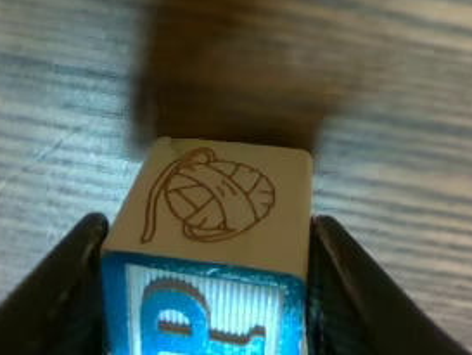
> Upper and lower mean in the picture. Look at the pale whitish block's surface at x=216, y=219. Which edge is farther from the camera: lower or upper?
the upper edge
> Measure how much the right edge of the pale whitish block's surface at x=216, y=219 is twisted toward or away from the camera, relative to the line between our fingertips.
3° away from the camera
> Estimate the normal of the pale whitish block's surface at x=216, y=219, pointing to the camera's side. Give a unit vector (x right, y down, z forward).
(0.08, -0.80, -0.60)
